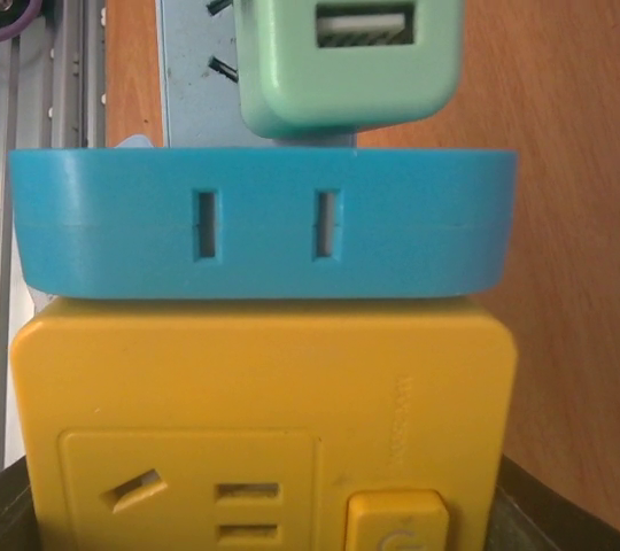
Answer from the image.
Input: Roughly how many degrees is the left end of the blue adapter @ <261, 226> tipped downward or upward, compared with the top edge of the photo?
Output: 2 degrees up.
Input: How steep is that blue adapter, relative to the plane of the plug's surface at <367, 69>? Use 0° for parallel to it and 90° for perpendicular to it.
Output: 4 degrees.
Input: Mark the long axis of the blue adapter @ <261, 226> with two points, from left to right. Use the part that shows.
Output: <10, 220> and <511, 234>
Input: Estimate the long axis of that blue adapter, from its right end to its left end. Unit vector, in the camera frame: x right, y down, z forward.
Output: x=-0.99, y=-0.02, z=-0.14
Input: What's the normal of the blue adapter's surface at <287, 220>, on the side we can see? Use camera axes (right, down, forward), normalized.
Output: x=0.13, y=0.29, z=-0.95
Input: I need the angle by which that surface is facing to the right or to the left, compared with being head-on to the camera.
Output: 5 degrees right.
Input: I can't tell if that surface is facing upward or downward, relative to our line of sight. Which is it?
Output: Down.
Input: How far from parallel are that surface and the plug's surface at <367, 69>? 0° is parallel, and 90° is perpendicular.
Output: 5 degrees.
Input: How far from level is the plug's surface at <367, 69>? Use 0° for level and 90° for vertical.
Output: 31 degrees.
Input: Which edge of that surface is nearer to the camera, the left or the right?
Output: Left.
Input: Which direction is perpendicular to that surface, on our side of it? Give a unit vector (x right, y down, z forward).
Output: x=0.20, y=0.22, z=-0.95
